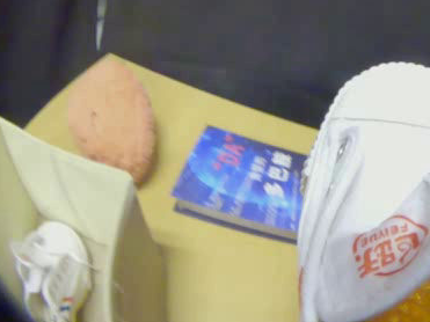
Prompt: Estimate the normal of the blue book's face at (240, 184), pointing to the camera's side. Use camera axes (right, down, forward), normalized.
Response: (0.07, -0.69, -0.72)

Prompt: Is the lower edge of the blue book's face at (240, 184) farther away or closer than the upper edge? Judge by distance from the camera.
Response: Closer

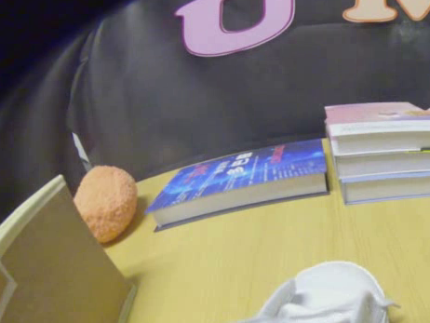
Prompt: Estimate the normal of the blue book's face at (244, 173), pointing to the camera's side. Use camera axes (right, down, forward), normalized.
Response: (-0.31, -0.90, -0.30)

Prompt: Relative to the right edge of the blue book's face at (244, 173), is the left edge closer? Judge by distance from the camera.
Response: No

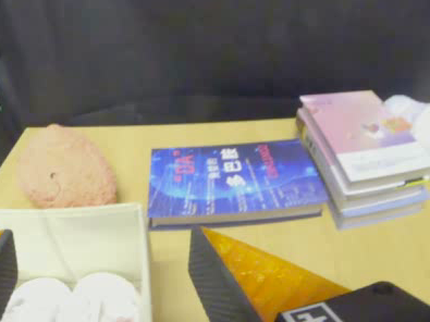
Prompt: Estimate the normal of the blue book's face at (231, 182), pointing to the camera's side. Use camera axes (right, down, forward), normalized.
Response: (0.03, -0.74, -0.67)

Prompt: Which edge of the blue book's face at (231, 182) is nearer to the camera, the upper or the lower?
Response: Lower

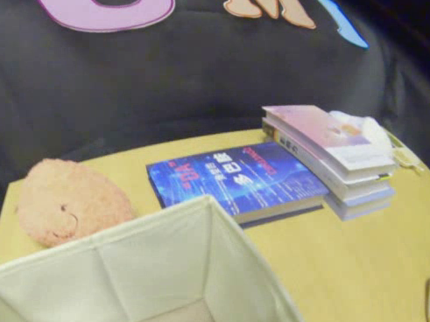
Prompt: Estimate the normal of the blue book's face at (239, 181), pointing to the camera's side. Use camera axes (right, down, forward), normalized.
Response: (0.02, -0.83, -0.56)

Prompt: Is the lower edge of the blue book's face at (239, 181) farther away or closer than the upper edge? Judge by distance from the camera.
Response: Closer

